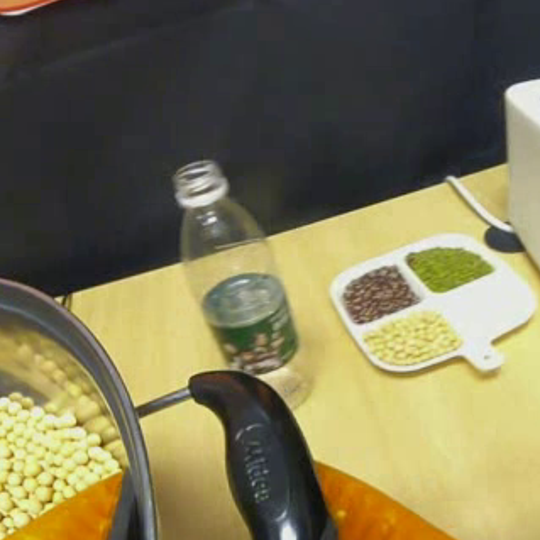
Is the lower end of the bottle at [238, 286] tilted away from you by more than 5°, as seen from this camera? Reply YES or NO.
YES
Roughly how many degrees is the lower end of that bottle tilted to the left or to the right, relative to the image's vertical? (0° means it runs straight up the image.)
23° right
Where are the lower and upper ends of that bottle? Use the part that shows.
[290, 407] and [186, 165]
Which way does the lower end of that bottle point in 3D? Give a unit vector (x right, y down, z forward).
[0.30, 0.85, 0.43]
